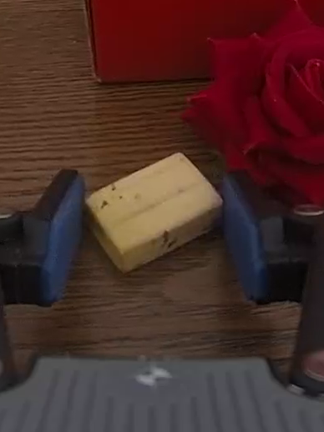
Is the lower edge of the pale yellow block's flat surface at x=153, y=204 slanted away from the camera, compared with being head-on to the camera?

No

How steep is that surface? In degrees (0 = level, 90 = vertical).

3 degrees

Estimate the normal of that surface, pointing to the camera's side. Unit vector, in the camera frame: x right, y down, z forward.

x=-0.06, y=-0.58, z=-0.81

